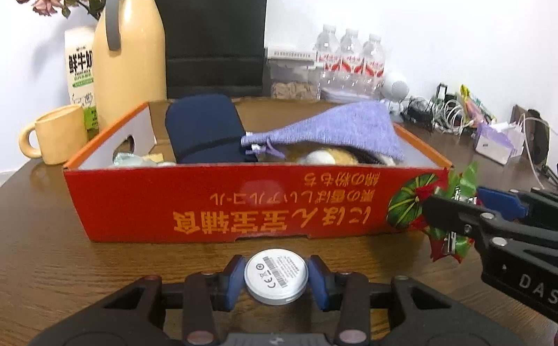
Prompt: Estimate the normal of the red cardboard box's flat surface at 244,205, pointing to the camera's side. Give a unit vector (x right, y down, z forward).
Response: (0.15, 0.51, -0.85)

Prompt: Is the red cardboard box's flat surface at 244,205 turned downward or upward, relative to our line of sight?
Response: Downward

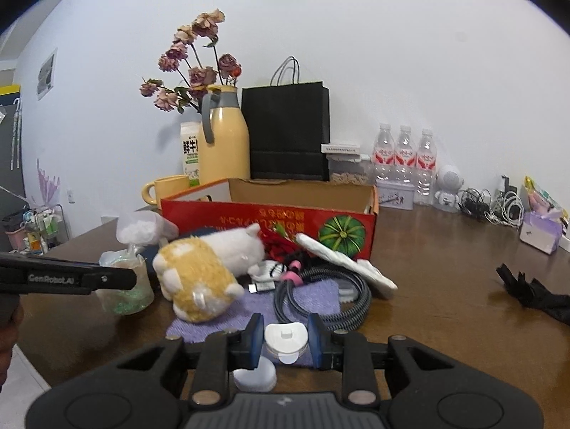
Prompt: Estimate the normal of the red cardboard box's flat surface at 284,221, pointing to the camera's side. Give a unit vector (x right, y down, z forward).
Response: (-0.31, 0.29, -0.91)

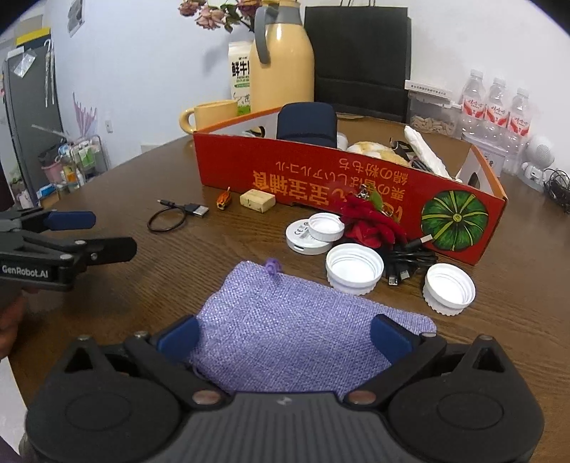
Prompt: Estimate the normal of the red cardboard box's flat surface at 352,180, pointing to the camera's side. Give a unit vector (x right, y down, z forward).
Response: (-0.49, 0.53, -0.69)

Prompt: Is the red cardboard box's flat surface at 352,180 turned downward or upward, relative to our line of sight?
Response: Downward

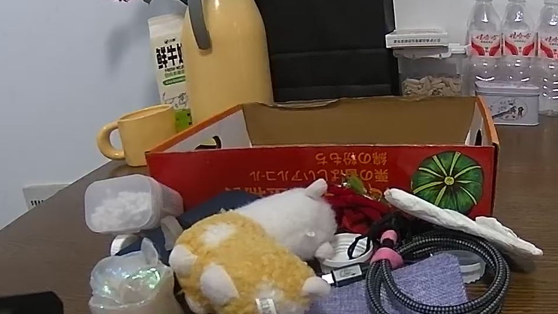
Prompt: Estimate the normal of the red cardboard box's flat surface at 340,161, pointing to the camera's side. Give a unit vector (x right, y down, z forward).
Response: (-0.35, 0.34, -0.87)

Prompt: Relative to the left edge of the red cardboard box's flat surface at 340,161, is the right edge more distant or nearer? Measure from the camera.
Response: Nearer

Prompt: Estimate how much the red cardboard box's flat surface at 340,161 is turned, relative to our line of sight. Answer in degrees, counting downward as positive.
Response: 21

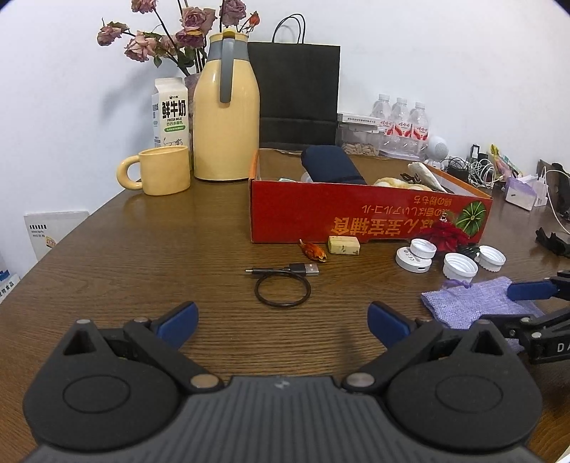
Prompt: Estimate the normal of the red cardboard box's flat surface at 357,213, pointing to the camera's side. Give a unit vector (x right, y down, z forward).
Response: (0.07, 0.49, -0.87)

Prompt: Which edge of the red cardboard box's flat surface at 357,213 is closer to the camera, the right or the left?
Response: The left edge

